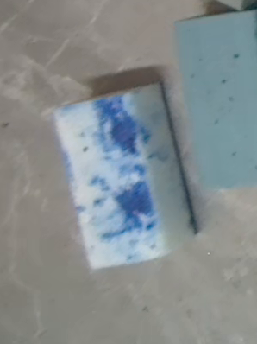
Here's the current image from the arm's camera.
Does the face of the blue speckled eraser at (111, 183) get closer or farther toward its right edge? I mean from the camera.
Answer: Closer.
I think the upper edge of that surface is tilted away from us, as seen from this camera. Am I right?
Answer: No.
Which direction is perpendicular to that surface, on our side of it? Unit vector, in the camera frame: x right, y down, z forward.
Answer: x=-0.73, y=0.32, z=-0.61
